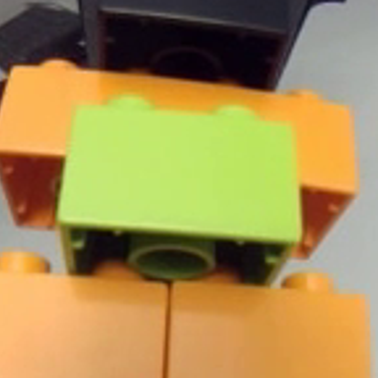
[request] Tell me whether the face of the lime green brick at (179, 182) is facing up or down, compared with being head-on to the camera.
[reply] Up.
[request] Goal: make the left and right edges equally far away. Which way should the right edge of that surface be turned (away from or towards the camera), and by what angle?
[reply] Turn it towards the camera by 5 degrees.
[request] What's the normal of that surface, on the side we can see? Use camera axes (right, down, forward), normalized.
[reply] (0.09, -0.47, -0.88)
